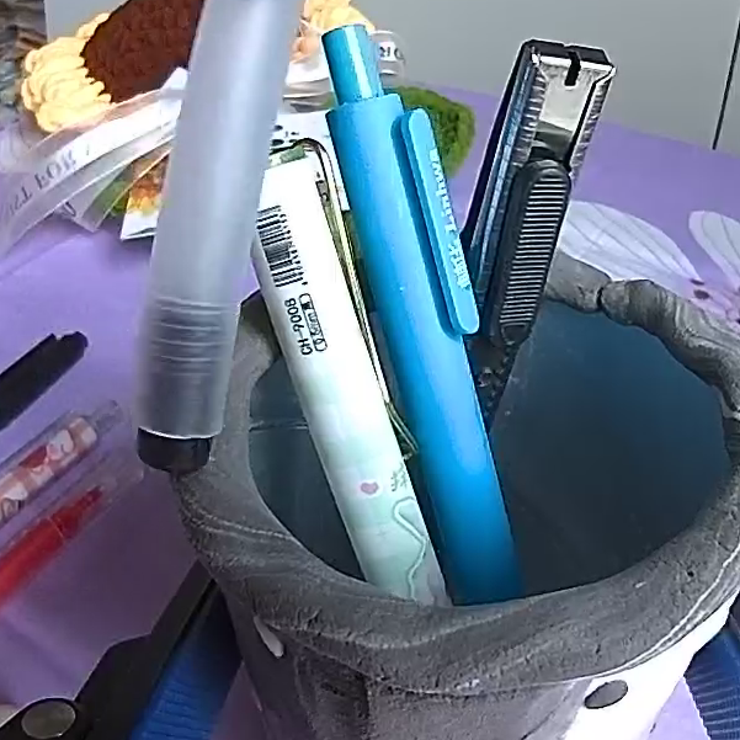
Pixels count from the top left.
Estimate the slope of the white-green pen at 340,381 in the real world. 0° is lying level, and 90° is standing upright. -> 63°
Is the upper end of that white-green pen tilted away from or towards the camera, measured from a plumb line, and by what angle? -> 23° away
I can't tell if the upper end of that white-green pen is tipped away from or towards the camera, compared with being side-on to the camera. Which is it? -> towards
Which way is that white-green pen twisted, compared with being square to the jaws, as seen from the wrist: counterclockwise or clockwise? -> counterclockwise
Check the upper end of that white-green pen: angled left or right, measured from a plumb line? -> left
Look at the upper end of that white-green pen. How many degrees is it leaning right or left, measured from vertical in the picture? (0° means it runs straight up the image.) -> 16° left
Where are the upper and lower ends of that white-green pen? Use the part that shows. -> 276,148 and 411,612
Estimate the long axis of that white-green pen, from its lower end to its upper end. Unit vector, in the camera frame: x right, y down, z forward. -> x=-0.26, y=-0.93, z=-0.26
